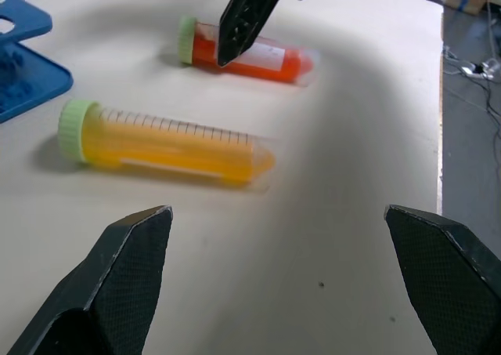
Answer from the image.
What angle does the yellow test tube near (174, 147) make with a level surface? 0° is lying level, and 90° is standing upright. 2 degrees
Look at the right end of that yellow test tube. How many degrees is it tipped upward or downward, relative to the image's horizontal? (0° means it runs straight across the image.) downward by 9 degrees
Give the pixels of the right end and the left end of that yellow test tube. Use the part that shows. (274, 162) and (58, 129)
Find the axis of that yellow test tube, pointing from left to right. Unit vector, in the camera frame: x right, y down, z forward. (0.98, 0.15, 0.14)
